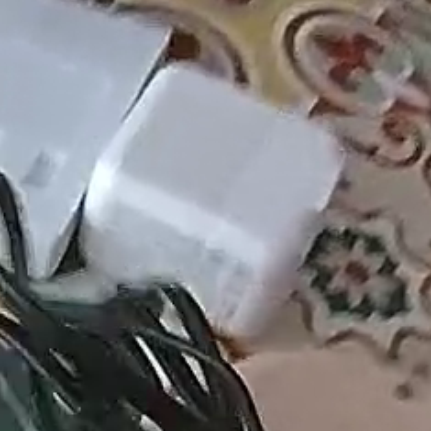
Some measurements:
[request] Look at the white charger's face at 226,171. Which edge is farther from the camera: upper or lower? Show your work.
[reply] Normal (right, down, forward): x=0.23, y=-0.66, z=-0.72
Result: upper
